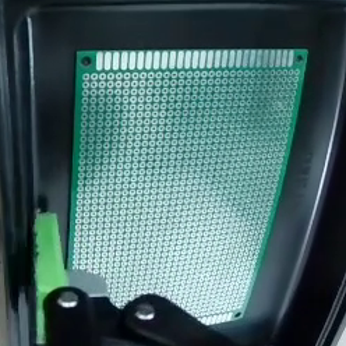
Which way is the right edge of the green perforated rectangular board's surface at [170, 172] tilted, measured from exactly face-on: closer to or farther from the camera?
farther
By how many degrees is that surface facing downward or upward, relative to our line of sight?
down by 33°
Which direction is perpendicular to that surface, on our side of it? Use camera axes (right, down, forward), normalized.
(0.38, 0.51, -0.78)
